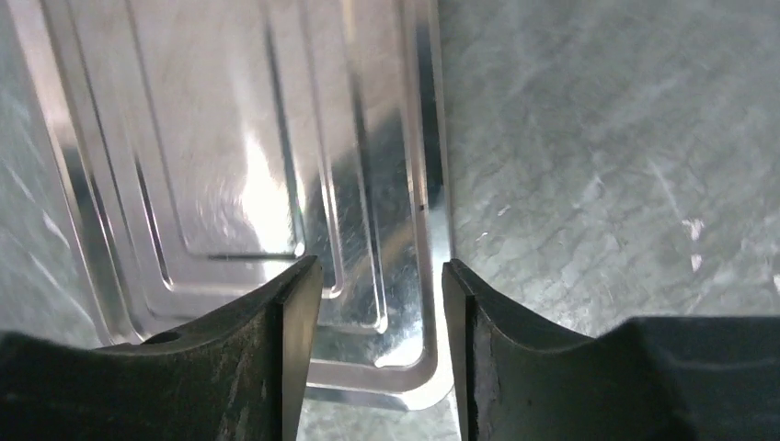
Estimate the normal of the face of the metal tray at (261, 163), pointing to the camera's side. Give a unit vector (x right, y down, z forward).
(-0.30, 0.25, -0.92)
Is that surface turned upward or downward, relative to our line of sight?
downward
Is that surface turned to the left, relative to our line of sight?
yes
